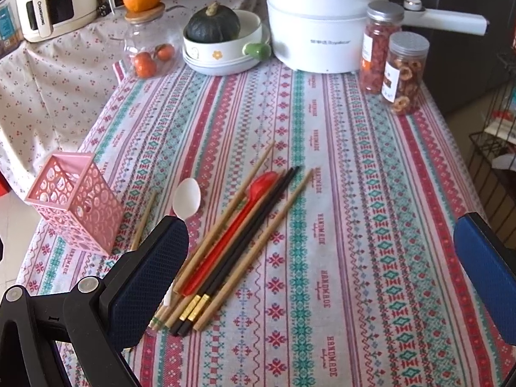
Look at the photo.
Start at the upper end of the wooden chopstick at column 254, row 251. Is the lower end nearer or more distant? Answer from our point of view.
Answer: Nearer
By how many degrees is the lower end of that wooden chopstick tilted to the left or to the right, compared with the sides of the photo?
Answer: Left by 36°
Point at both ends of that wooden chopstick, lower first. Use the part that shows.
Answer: column 195, row 331 and column 313, row 170
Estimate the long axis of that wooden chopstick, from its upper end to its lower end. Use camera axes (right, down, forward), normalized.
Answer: x=-0.56, y=0.69, z=-0.45
